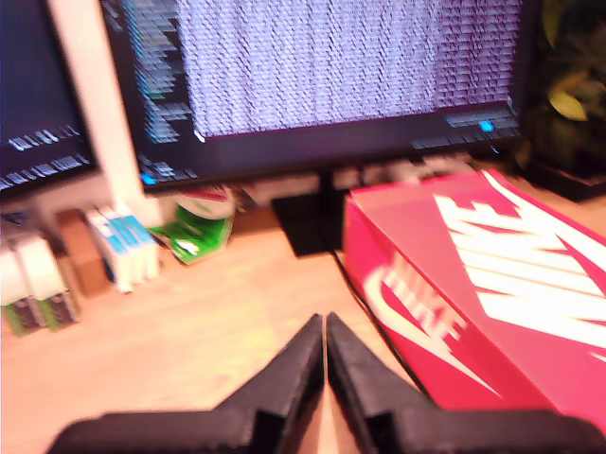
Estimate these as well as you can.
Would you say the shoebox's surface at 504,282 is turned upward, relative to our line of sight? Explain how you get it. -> Normal (right, down, forward): x=-0.02, y=-0.86, z=-0.51
Result: Yes
